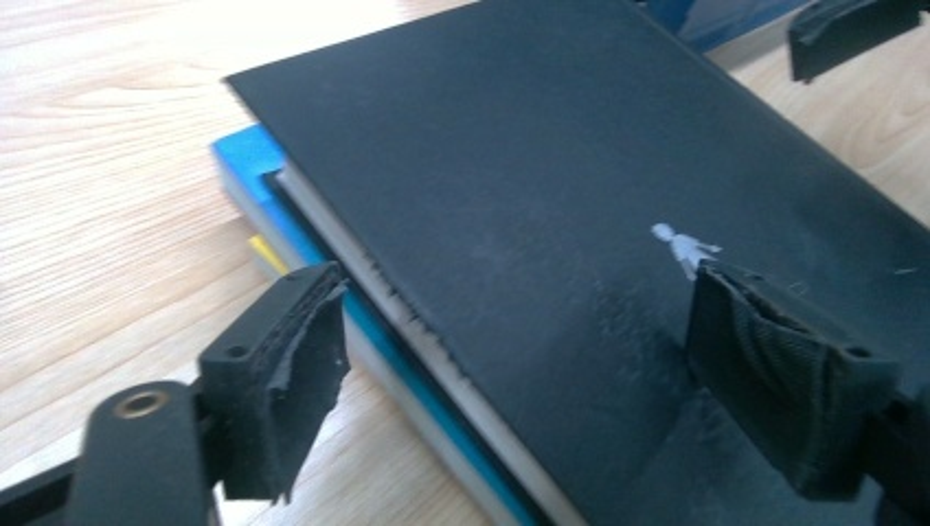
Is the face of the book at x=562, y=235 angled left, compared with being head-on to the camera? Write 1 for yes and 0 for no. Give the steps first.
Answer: Normal (right, down, forward): [0.20, -0.48, -0.85]
Result: 0
